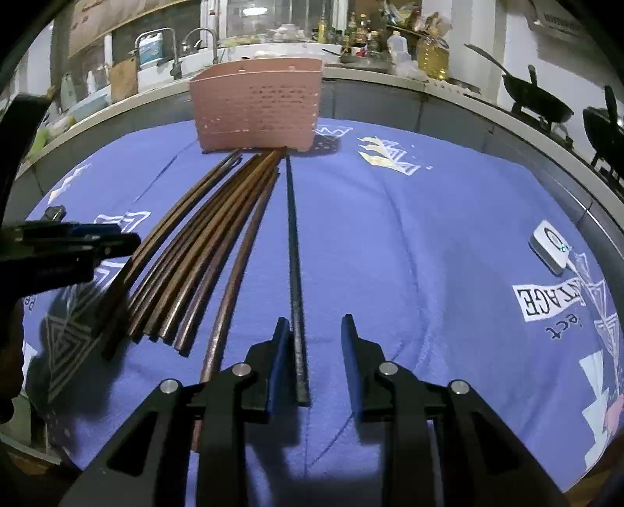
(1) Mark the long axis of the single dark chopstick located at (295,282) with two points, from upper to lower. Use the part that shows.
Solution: (289,157) and (304,407)
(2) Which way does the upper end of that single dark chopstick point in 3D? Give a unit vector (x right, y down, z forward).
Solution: x=-0.09, y=-0.74, z=0.66
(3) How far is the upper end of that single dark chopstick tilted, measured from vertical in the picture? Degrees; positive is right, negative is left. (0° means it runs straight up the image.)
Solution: -3
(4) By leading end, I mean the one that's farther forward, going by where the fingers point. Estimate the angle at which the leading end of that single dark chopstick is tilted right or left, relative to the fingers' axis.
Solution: 7 degrees left.
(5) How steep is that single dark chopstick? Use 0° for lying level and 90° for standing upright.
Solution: 1 degree.
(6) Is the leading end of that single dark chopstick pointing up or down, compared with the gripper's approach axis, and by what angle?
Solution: 37 degrees up.
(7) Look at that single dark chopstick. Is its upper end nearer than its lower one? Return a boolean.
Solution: False
